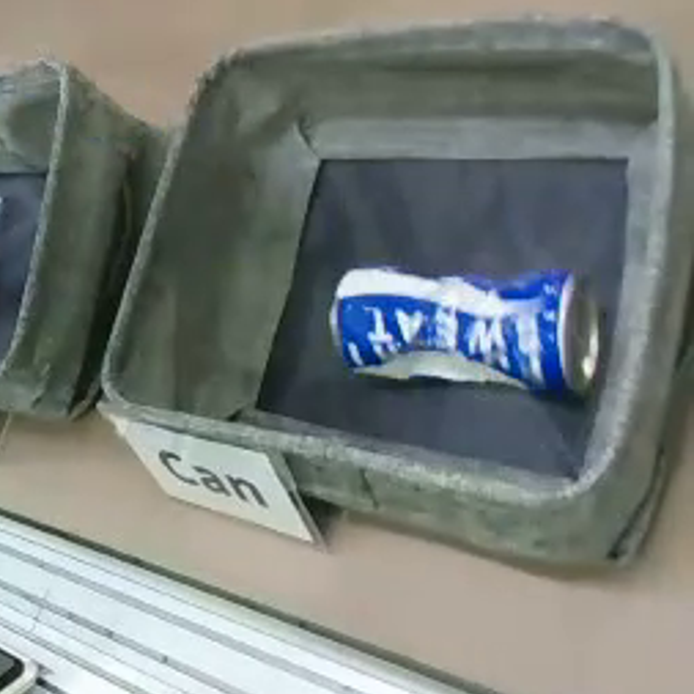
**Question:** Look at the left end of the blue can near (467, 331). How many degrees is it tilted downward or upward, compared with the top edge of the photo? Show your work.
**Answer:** Ends: left (333, 325); right (599, 339)
Result: up by 3°

